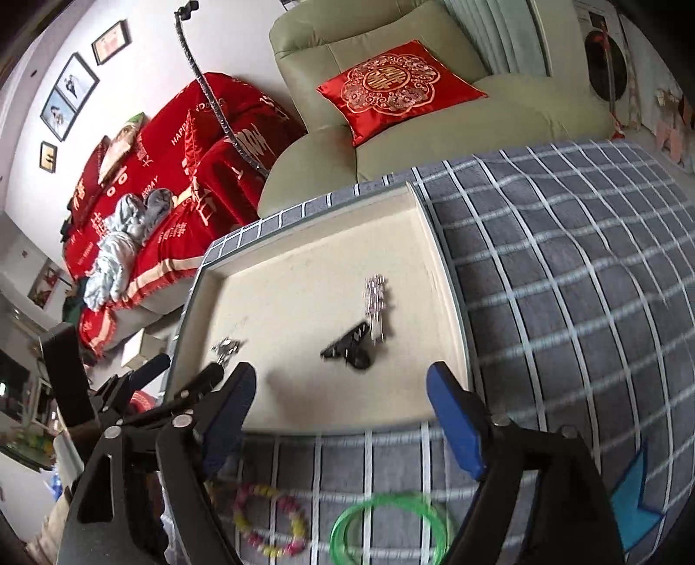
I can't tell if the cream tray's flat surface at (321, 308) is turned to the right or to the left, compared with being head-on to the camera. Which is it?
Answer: to the left
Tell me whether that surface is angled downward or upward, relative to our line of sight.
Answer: upward
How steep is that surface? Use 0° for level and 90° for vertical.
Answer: 1°
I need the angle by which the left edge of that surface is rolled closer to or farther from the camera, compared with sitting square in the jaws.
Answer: farther from the camera by 25°
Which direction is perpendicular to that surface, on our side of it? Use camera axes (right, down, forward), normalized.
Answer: (-0.40, -0.55, -0.73)
